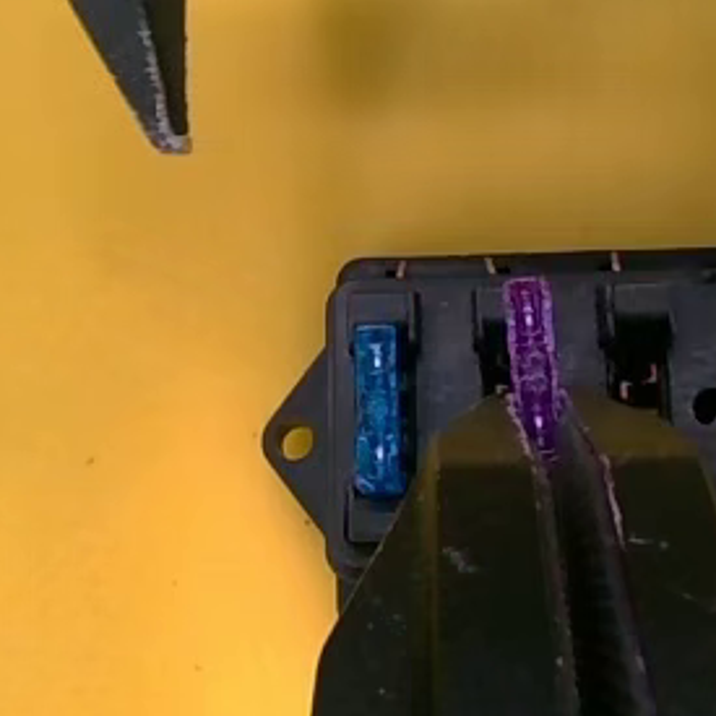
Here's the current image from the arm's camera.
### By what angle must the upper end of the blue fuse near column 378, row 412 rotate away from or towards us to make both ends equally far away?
Turn it 5° towards us.

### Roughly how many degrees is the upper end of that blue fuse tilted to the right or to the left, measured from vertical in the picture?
1° to the left.

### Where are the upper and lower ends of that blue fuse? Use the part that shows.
column 377, row 326 and column 379, row 498

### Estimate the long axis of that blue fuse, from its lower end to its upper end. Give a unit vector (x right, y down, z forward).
[-0.01, -0.99, 0.14]

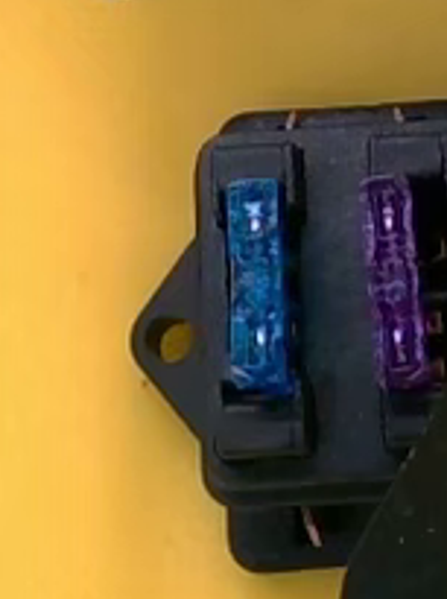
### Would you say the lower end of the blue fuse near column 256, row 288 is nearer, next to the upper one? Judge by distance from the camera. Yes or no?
Yes.

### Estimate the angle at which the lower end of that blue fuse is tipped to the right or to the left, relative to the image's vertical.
2° to the right.

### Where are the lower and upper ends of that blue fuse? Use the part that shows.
column 259, row 397 and column 253, row 179

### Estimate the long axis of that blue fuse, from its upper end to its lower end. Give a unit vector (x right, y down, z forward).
[0.02, 0.96, -0.28]

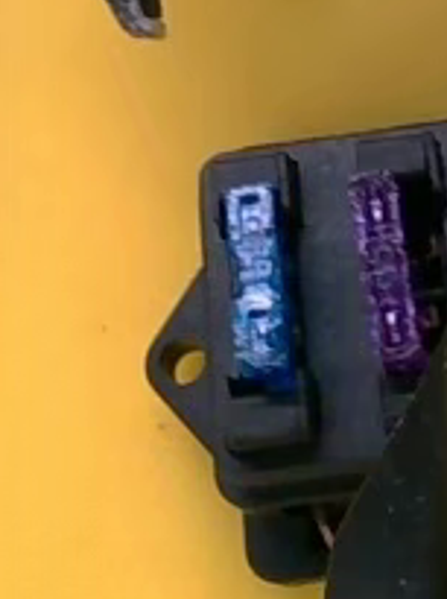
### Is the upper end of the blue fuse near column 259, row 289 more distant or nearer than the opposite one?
More distant.

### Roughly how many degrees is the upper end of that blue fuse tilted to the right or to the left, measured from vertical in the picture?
5° to the left.

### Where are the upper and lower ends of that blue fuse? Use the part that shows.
column 250, row 184 and column 269, row 395

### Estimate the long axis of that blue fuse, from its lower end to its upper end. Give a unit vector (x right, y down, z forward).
[-0.07, -0.90, 0.44]

